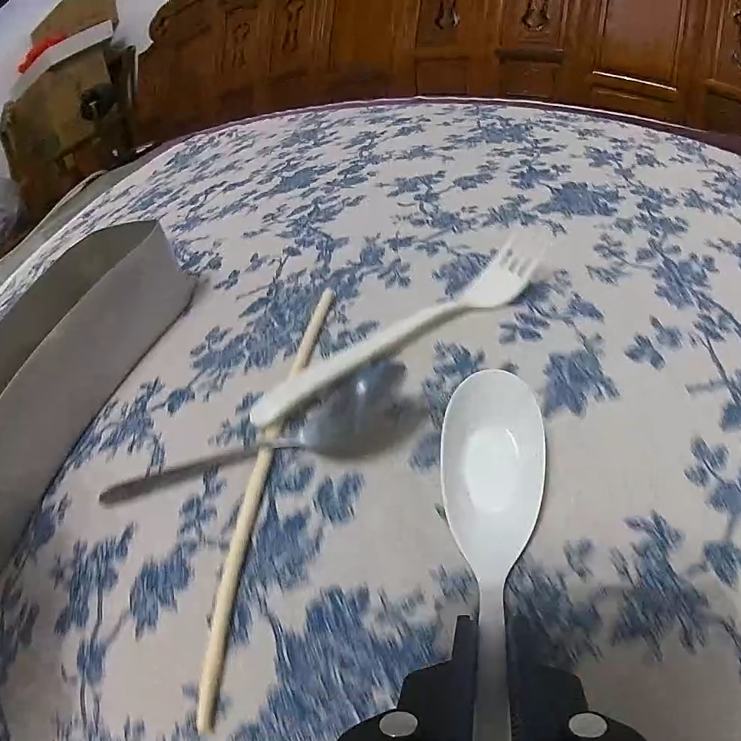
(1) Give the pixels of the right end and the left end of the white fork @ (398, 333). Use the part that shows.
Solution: (553, 261) and (252, 421)
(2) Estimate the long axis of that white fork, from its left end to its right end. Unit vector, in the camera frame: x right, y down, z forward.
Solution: x=0.81, y=-0.47, z=0.35
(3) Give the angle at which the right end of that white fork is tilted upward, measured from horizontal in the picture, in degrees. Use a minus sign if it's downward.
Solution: 28
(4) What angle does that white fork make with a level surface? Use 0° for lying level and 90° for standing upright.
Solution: 4°.
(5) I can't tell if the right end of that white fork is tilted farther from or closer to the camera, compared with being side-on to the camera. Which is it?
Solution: Farther from the camera.
